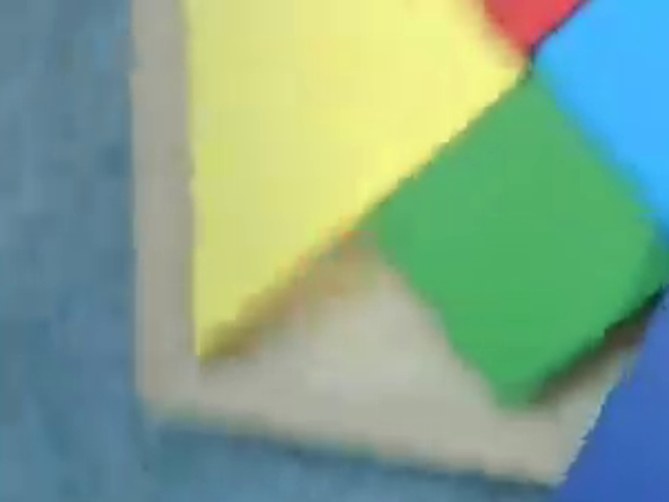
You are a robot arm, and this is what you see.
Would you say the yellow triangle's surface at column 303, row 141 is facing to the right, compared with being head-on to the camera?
No.
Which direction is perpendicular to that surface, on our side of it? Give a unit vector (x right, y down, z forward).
(-0.44, 0.04, -0.90)
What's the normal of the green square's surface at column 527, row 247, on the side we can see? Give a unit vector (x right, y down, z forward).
(-0.44, 0.03, -0.90)
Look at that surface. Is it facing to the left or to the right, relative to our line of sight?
Left.
